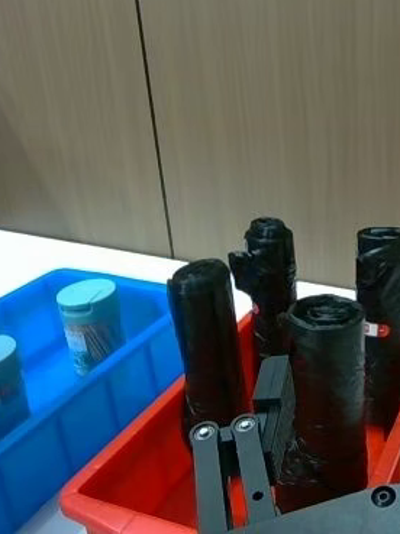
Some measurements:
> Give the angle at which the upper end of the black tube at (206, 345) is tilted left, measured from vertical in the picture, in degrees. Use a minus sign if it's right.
8
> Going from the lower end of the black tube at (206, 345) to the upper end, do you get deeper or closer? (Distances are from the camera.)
Closer.
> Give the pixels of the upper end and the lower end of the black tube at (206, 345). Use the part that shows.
(194, 261) and (220, 434)
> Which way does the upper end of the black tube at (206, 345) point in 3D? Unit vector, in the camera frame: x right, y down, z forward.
(-0.14, -0.92, -0.37)
